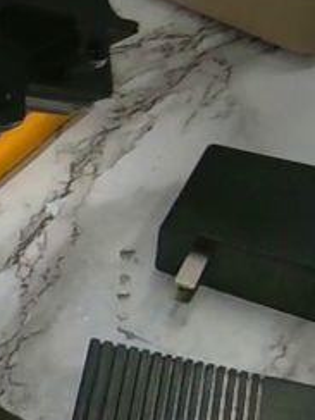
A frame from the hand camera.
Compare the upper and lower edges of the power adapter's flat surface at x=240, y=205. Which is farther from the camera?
upper

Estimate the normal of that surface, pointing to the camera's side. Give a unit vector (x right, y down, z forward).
[0.04, -0.60, -0.80]

